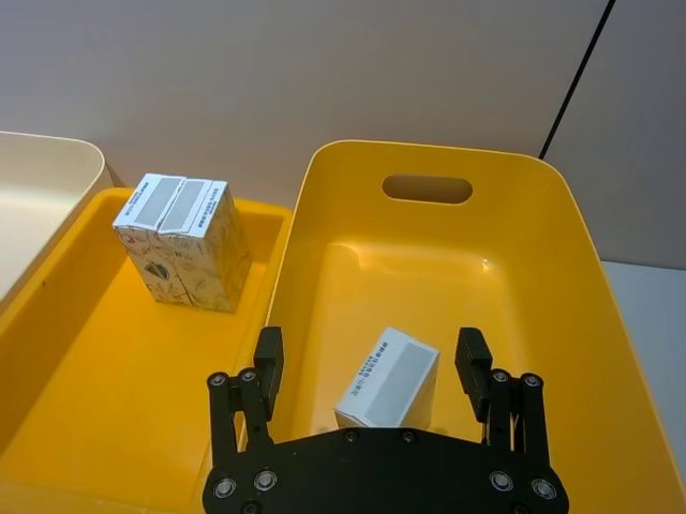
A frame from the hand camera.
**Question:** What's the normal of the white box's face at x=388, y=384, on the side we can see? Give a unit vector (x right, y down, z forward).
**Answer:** [-0.02, -0.65, -0.76]

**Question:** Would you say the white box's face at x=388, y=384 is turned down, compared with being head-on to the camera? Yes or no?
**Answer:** no

